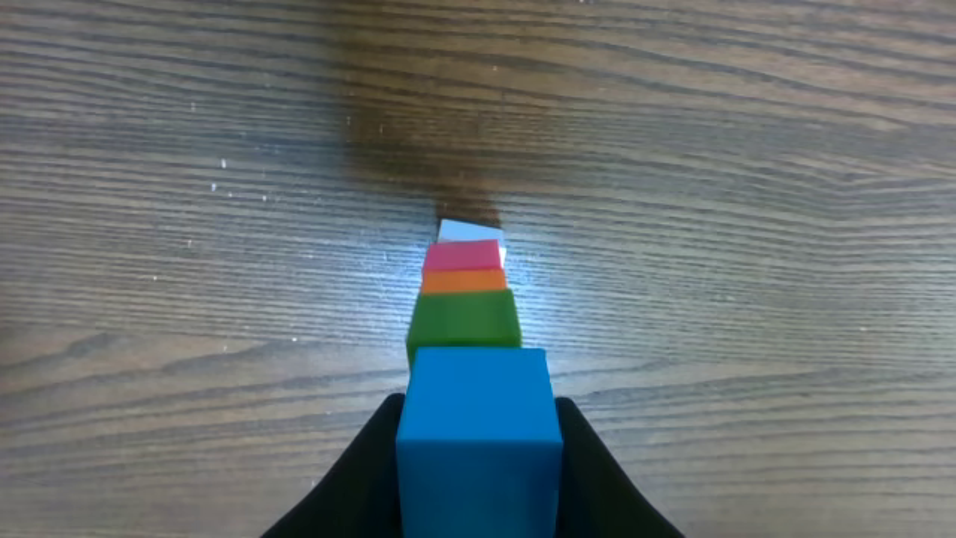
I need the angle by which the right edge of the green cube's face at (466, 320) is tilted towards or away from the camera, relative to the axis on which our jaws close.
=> 4 deg towards
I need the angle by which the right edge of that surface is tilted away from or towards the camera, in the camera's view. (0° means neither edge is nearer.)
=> 6 deg towards
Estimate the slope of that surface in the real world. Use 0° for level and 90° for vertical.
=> 80 deg
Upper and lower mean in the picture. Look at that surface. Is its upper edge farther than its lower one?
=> Yes
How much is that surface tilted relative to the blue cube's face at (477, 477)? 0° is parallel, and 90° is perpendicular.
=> 76 deg
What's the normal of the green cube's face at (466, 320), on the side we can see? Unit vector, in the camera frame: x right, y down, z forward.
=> x=-0.04, y=-0.88, z=-0.48
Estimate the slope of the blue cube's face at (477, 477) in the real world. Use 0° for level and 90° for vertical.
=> 5 deg
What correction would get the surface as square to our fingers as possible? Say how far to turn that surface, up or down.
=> Turn it 13 deg down
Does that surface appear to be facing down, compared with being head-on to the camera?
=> Yes
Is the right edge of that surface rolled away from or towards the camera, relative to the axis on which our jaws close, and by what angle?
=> 1 deg towards
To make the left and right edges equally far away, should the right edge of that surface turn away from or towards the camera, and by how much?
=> Turn it 2 deg away from the camera
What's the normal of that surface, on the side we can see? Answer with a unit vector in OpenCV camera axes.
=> x=-0.02, y=0.25, z=-0.97
